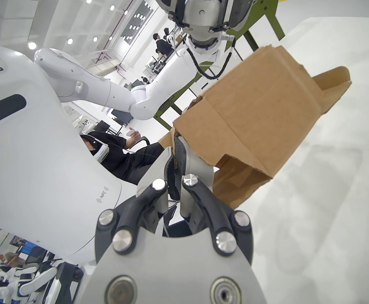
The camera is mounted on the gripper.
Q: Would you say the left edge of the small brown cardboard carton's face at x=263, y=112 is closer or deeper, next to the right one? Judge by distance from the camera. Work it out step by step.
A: Normal (right, down, forward): [0.23, -0.08, -0.97]
Result: closer
